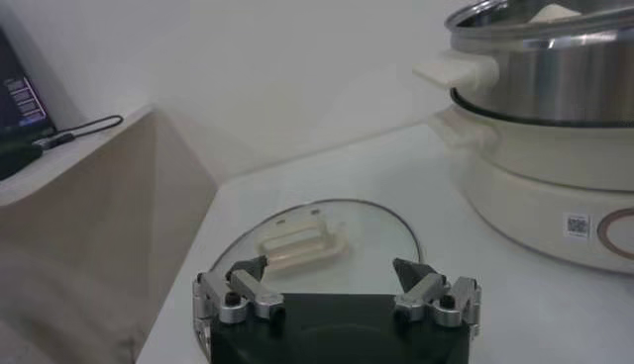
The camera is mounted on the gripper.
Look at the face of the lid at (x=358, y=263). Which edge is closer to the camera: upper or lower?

the lower edge

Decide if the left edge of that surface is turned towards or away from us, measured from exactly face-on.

away from us

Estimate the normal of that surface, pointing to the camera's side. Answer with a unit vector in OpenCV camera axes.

x=-0.27, y=-0.82, z=-0.50

